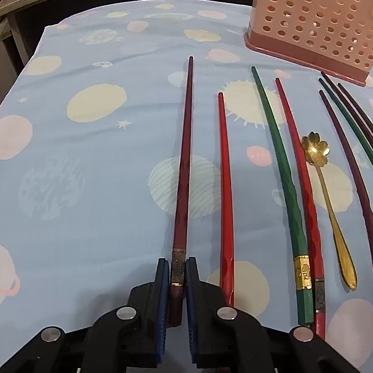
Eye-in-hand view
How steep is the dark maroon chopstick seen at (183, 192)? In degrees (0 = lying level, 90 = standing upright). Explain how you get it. Ends: upper (191, 56); lower (174, 327)
Axis, lower to upper (right, down, forward): [0.05, -0.83, 0.55]
Up: [0.07, -0.54, -0.84]
Result: 1 deg
